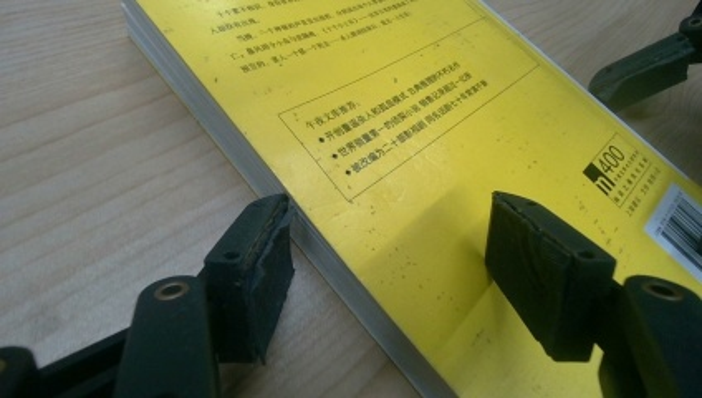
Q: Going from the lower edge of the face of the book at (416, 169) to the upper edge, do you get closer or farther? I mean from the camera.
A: farther
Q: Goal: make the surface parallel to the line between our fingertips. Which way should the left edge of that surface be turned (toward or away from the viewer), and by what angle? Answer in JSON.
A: {"turn": "away", "degrees": 16}
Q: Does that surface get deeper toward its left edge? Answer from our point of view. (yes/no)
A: no
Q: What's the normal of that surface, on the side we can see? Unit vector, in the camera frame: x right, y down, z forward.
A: x=0.27, y=-0.44, z=-0.86
